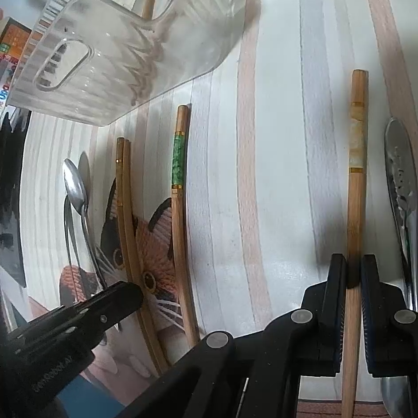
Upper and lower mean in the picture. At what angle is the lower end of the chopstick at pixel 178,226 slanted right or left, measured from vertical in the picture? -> 3 degrees right
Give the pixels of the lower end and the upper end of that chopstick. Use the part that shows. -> 196,347 and 184,105
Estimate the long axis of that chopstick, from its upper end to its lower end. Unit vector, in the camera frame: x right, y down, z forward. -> [0.02, 1.00, -0.01]
